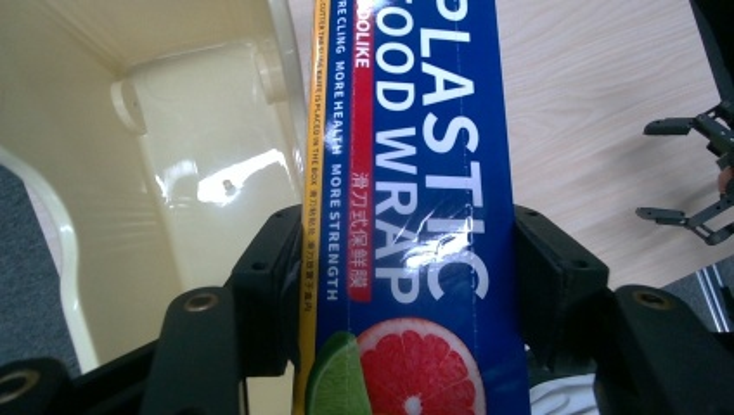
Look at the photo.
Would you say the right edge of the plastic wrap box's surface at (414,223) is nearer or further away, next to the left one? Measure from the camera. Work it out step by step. Normal (right, down, forward): x=0.08, y=-0.27, z=-0.96
Result: further away
